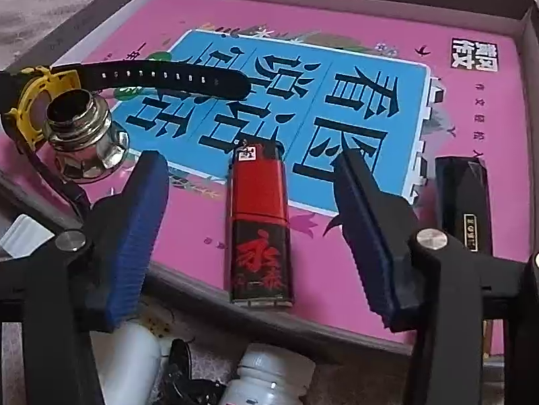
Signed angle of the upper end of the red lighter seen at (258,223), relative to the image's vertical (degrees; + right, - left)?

0

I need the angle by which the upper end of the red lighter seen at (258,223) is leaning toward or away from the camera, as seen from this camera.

Away by 32 deg.

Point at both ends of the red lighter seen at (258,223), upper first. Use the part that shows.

(258,137) and (258,307)

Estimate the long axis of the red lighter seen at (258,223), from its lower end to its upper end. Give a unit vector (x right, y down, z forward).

(-0.02, -0.83, 0.56)

